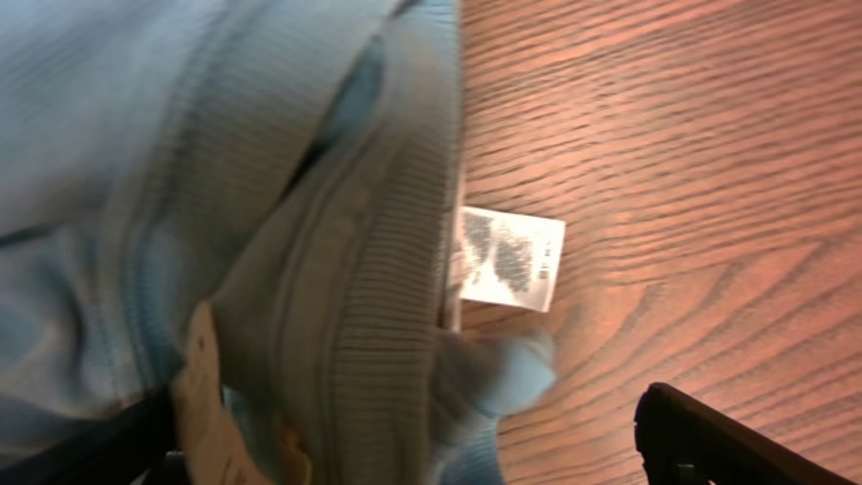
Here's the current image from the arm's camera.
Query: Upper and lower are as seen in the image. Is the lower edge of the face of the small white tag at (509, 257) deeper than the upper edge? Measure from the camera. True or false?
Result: true
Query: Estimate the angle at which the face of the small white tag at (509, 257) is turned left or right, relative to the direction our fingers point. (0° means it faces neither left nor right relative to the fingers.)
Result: 0°
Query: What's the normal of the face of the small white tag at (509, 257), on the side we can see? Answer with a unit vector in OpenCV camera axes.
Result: [-0.01, 0.28, -0.96]
